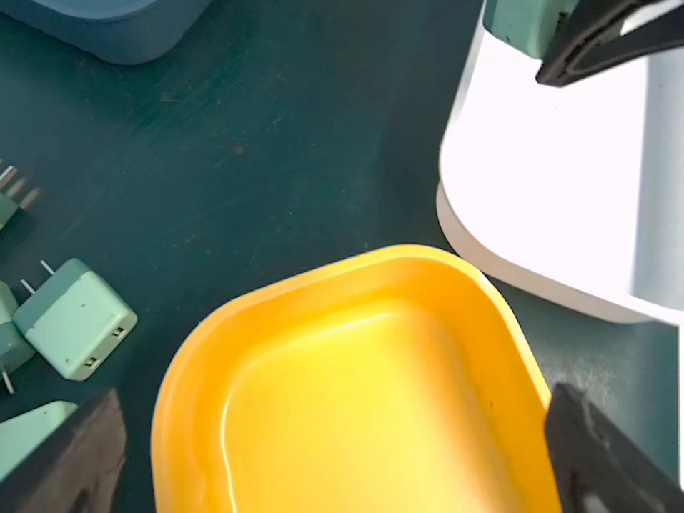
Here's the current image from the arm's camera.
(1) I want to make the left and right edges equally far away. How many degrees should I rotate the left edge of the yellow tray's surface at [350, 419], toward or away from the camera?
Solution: Turn it away from the camera by 5 degrees.
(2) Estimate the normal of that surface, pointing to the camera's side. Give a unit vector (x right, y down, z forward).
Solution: (0.07, -0.22, -0.97)
